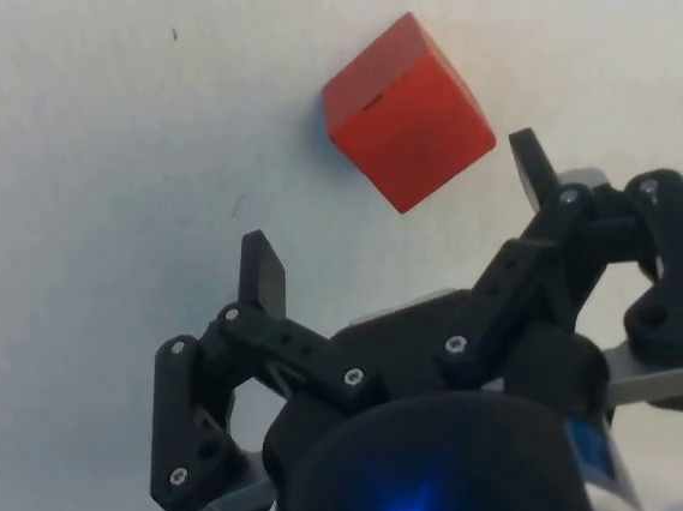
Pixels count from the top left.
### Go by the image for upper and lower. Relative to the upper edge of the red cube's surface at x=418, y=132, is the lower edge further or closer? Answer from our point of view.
Further.

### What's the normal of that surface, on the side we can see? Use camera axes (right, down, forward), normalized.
(0.05, 0.59, -0.81)

